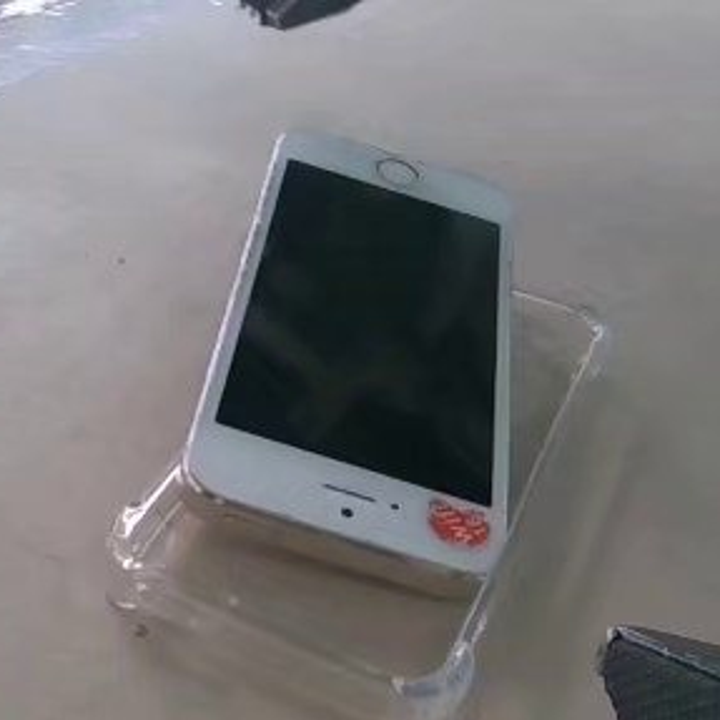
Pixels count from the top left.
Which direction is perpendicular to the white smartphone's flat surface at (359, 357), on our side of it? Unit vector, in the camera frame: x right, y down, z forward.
(0.28, -0.71, -0.65)
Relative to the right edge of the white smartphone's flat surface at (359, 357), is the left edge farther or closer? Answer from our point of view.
closer
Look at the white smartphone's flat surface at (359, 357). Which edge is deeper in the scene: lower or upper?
the upper edge
